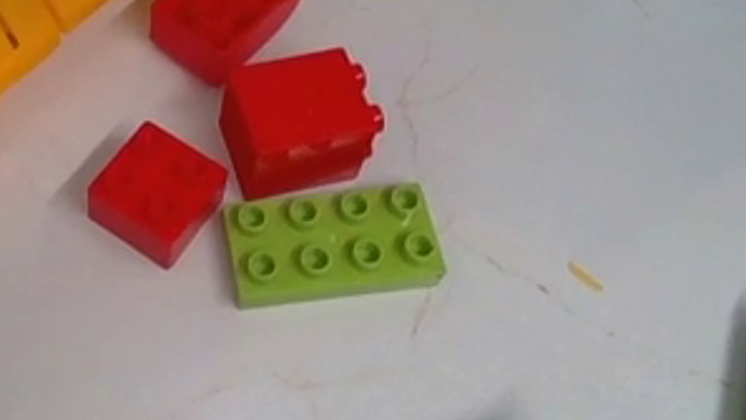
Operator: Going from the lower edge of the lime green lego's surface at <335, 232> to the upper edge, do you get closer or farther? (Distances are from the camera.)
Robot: Farther
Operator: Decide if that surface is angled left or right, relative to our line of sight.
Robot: Right
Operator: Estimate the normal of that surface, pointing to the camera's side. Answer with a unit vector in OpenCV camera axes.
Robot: x=0.22, y=-0.44, z=-0.87
